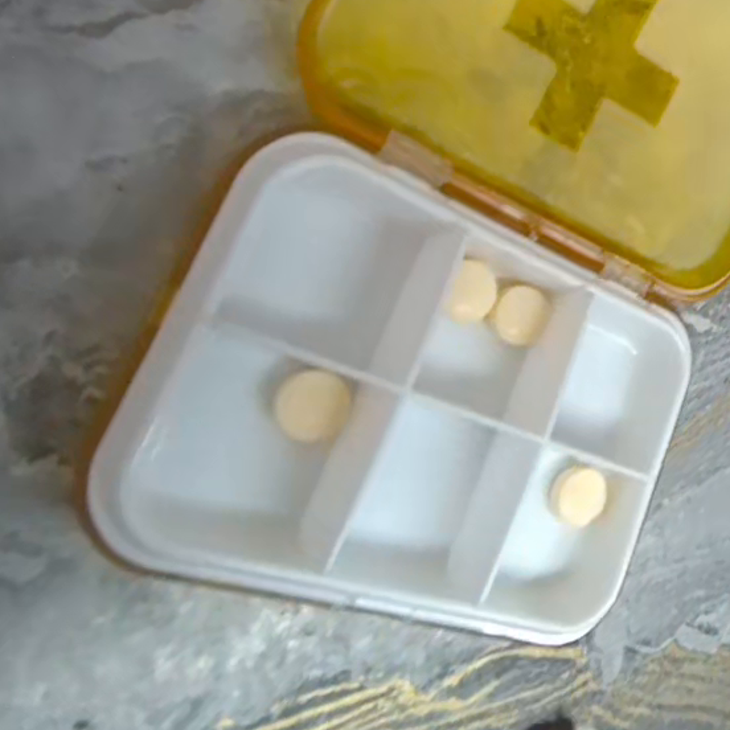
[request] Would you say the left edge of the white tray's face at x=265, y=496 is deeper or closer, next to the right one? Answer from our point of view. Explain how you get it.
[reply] Normal (right, down, forward): x=0.29, y=0.01, z=-0.96
Result: closer
